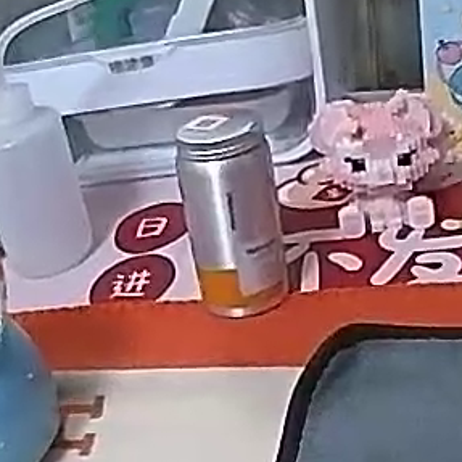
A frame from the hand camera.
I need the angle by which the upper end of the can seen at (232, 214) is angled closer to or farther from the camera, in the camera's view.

Closer by 23°

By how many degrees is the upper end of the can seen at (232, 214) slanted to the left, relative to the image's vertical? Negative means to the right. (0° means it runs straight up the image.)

10

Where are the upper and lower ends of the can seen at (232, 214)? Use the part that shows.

(215, 112) and (250, 316)

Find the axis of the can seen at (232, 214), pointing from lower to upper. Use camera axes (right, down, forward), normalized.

(-0.17, -0.90, -0.40)

